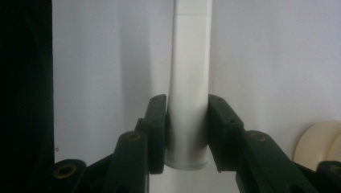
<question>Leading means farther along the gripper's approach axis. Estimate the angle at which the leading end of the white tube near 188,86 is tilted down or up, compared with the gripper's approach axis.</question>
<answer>72° up.</answer>
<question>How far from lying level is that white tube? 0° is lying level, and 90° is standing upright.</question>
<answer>5°.</answer>
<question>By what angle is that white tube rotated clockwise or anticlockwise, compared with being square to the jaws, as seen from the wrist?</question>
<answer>4° clockwise.</answer>
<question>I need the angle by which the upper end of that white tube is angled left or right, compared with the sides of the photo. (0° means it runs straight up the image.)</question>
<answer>4° right.</answer>
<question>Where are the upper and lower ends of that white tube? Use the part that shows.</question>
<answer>193,0 and 183,169</answer>
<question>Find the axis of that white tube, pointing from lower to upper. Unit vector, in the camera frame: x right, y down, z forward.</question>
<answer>(0.06, -1.00, 0.00)</answer>
